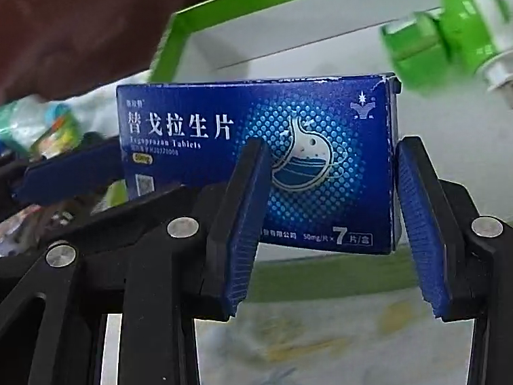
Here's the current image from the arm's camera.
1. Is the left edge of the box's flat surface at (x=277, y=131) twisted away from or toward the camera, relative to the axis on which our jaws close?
Away.
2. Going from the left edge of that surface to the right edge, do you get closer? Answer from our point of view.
Yes.
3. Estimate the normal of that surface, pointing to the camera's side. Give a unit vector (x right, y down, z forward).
x=-0.52, y=0.20, z=-0.83
